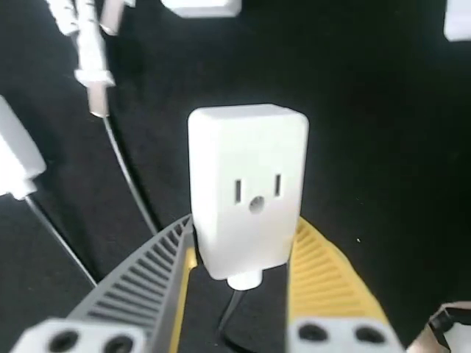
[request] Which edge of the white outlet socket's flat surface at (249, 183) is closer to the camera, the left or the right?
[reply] Left.
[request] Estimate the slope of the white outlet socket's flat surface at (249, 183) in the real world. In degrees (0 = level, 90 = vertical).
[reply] 25 degrees.
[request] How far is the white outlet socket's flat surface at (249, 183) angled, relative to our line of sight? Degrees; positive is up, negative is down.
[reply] -22
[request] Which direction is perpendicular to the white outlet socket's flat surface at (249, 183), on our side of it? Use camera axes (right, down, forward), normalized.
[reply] x=0.28, y=0.34, z=-0.90
